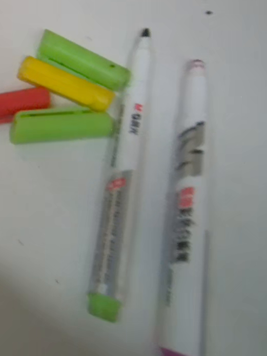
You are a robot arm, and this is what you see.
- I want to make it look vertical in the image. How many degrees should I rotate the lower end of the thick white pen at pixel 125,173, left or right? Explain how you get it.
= Ends: lower 103,319; upper 145,28
Result: turn it right by 8 degrees
